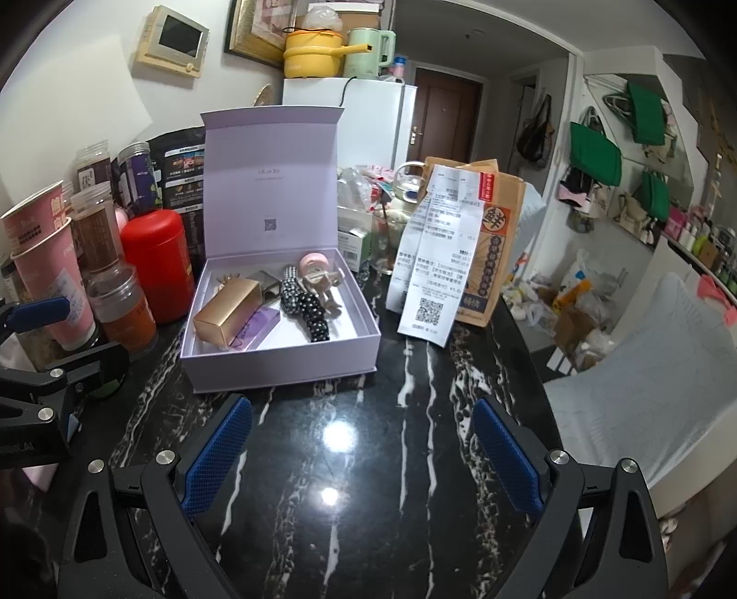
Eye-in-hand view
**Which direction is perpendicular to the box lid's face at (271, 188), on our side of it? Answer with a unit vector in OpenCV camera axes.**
x=0.32, y=0.23, z=-0.92

